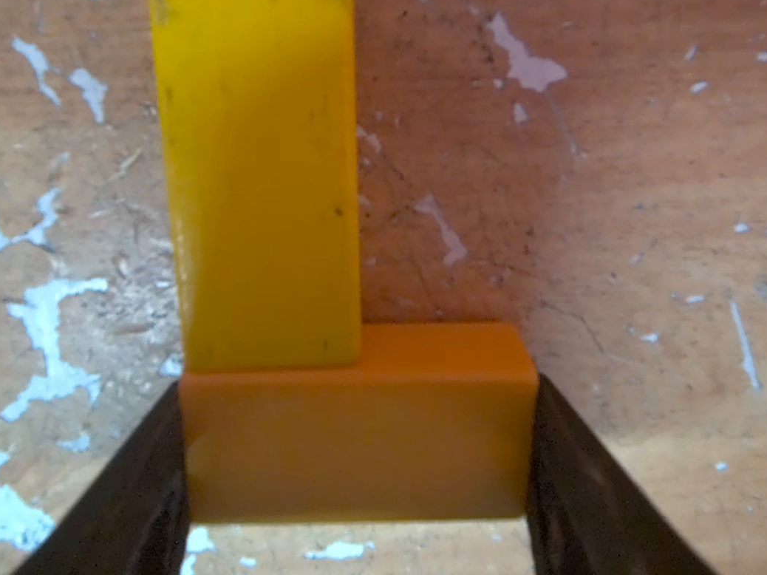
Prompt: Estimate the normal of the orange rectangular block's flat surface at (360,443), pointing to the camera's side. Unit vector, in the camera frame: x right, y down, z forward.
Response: x=0.07, y=0.44, z=-0.90

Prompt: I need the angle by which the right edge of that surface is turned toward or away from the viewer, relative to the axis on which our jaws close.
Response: 2 degrees away

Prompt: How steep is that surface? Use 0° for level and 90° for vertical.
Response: 3 degrees

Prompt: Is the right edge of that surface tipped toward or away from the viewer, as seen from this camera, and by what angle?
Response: 2 degrees away

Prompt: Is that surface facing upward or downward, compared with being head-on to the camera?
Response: down

